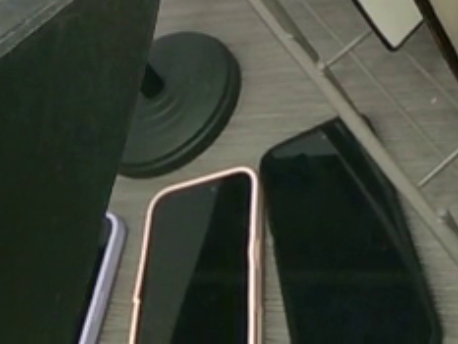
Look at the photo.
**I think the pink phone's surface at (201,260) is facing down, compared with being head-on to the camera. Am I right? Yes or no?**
no

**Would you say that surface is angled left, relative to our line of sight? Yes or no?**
yes

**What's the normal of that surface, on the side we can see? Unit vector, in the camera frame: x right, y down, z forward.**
(-0.45, -0.46, -0.76)

